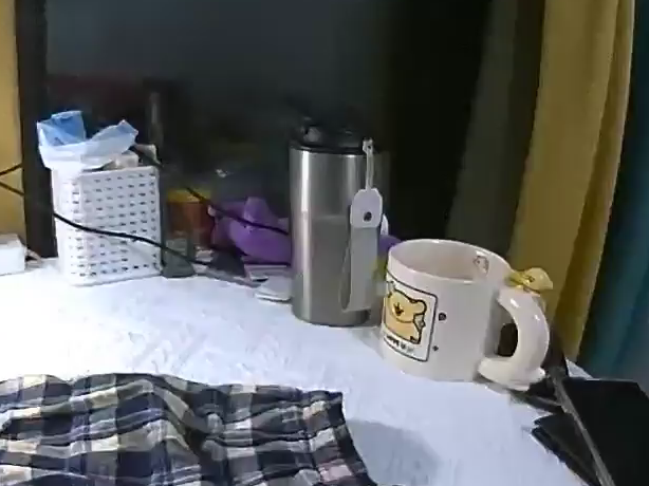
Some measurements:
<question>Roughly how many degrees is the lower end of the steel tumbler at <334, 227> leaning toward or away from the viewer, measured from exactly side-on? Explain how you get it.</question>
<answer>Ends: lower <333, 326>; upper <332, 128>
Axis, upper to lower (right, down, forward): (0.00, 0.95, 0.30)
Result: Away by 16°.</answer>
